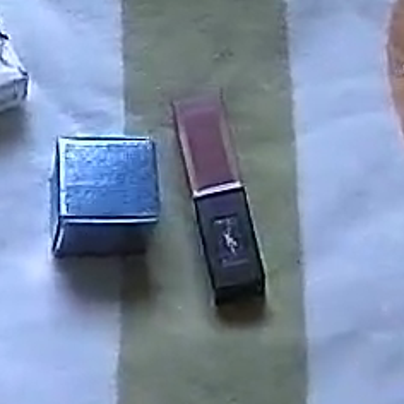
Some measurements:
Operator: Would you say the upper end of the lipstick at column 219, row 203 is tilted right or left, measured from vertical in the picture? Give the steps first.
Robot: Ends: upper column 193, row 100; lower column 245, row 307
Result: left
